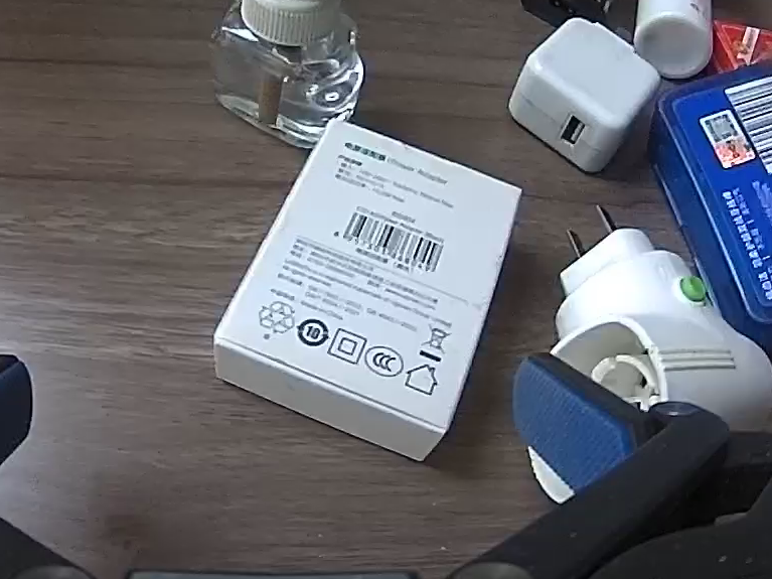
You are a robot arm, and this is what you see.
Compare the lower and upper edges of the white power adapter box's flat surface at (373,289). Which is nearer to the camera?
lower
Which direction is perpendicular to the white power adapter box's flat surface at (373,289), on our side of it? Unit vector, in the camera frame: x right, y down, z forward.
(0.17, -0.43, -0.89)
